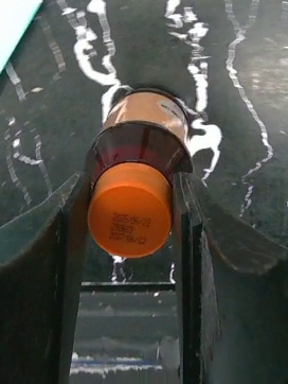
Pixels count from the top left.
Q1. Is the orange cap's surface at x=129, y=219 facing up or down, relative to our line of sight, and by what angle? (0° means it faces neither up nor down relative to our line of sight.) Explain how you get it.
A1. Normal (right, down, forward): x=-0.08, y=0.42, z=-0.90
Result: 28° down

